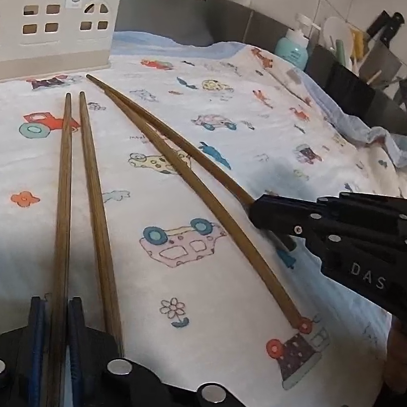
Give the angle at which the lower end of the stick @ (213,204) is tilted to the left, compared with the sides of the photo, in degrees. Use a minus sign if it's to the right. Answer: -39
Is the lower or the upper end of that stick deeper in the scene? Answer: upper
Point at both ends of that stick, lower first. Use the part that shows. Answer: (300,329) and (107,92)
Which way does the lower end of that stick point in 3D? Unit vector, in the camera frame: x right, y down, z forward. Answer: x=0.60, y=0.71, z=-0.38
